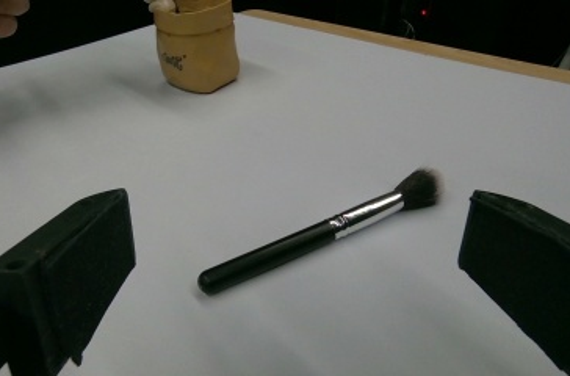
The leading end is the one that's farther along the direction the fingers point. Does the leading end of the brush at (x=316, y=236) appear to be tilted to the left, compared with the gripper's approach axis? No
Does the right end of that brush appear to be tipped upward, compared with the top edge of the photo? Yes
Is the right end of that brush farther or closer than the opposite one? Farther
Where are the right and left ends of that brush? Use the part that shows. (x=439, y=183) and (x=198, y=286)
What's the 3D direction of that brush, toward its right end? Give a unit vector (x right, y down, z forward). (0.89, -0.34, 0.30)
